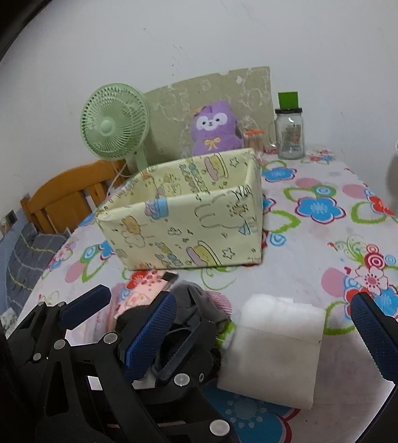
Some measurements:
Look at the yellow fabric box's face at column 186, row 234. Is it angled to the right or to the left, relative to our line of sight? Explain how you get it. Normal (right, down, forward): (-0.20, 0.57, -0.80)
Result: left
